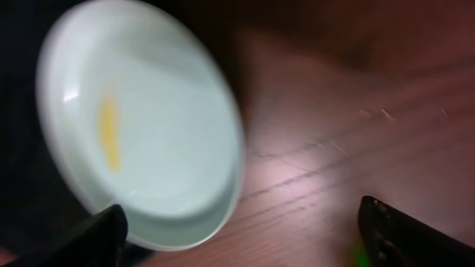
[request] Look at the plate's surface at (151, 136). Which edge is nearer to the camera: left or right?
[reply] Right
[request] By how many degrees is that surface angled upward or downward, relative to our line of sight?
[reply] 23° down
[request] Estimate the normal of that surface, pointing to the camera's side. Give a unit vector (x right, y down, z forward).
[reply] [-0.20, 0.32, -0.92]
